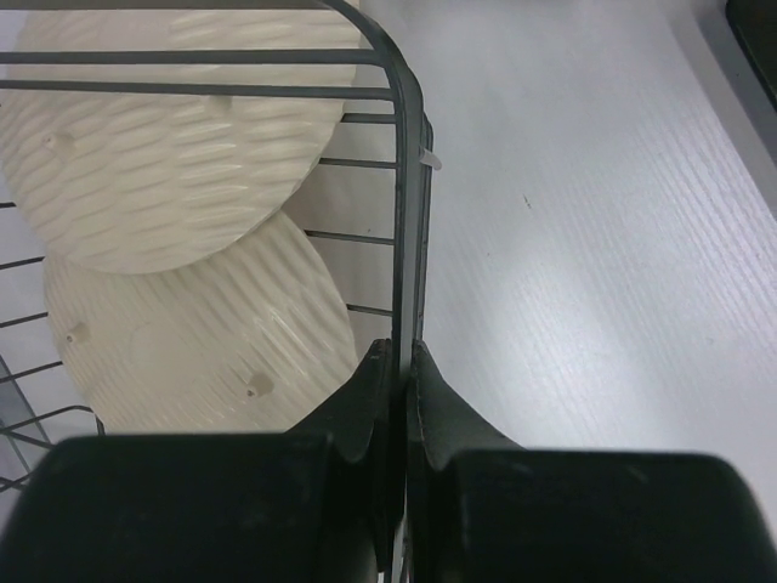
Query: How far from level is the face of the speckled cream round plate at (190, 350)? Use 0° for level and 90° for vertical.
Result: 5 degrees
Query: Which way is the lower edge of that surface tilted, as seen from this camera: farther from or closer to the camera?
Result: Farther
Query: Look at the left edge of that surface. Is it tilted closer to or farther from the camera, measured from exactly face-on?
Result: Farther
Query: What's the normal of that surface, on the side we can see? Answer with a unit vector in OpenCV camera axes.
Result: (-0.27, 0.18, -0.95)
